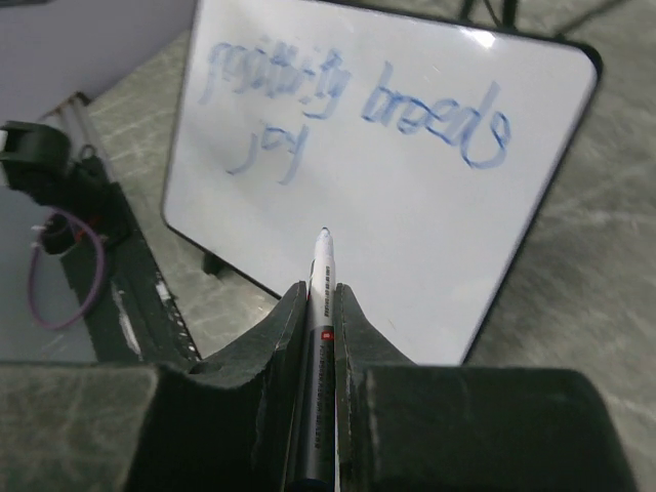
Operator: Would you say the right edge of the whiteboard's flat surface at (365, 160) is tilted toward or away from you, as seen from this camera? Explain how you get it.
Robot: Normal (right, down, forward): [-0.54, 0.12, -0.83]
Result: toward
